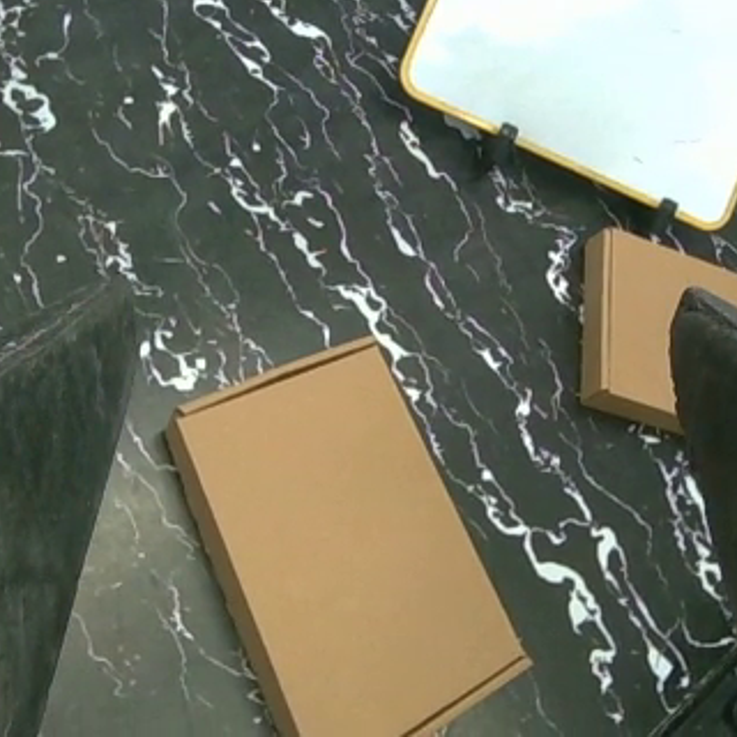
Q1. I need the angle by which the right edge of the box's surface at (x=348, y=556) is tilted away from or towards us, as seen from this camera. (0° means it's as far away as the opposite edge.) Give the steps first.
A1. Normal (right, down, forward): x=0.35, y=-0.33, z=-0.88
Result: Away from us by 20°

